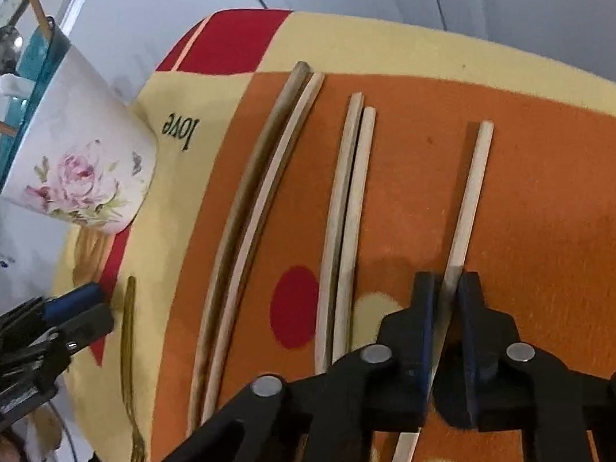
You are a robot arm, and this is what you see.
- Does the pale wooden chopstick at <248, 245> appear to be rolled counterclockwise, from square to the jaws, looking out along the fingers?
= nope
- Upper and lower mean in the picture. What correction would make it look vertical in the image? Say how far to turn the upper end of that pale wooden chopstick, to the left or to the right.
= turn it 18 degrees to the left
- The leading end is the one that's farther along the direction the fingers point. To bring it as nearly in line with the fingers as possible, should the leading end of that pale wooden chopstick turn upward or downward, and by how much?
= turn it 57 degrees downward
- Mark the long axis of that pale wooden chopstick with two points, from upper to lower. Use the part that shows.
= <320, 72> and <207, 425>
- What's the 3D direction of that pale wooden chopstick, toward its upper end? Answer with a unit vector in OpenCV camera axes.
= [0.33, -0.94, 0.09]
